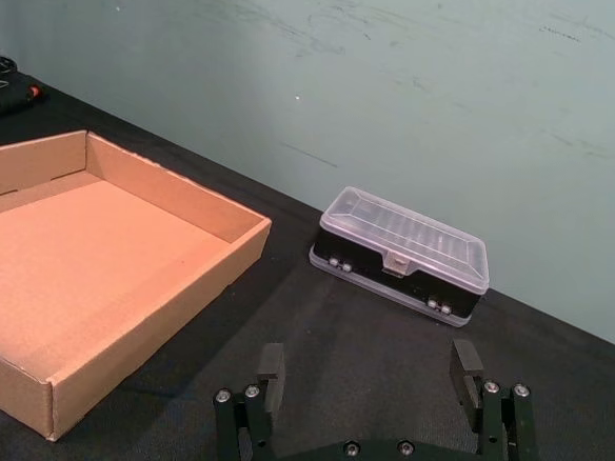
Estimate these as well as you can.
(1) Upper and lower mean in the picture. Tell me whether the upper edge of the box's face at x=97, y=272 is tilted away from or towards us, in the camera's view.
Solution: away
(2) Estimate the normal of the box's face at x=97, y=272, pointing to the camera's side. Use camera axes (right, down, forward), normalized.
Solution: (0.28, -0.82, -0.50)
